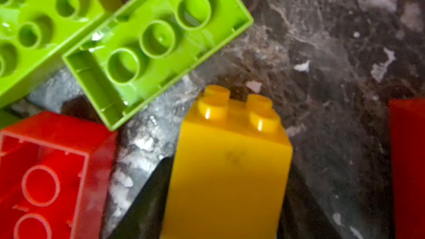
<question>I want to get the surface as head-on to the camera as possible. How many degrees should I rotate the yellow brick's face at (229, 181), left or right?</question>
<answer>Turn it right by 1°.</answer>
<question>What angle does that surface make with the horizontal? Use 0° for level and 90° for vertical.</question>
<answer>2°.</answer>
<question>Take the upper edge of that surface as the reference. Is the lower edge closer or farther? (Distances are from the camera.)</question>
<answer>Farther.</answer>
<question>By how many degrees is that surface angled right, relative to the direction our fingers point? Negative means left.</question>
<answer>-3</answer>
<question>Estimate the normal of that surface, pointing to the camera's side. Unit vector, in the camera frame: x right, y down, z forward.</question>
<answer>(-0.07, 0.33, -0.94)</answer>
